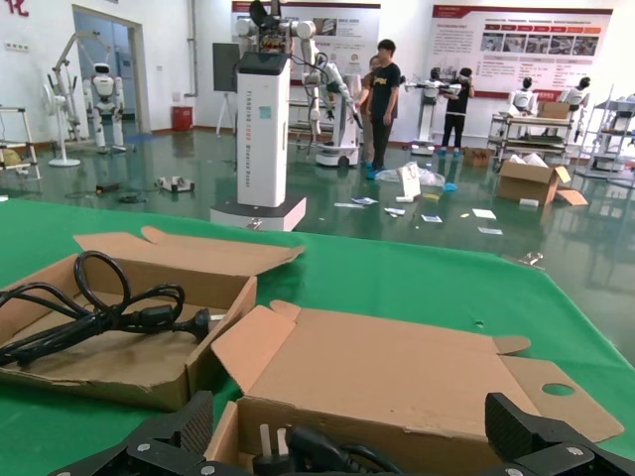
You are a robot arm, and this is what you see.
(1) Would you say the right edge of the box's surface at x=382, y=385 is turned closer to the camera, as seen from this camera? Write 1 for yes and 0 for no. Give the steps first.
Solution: Normal (right, down, forward): [0.11, -0.98, -0.16]
Result: 0
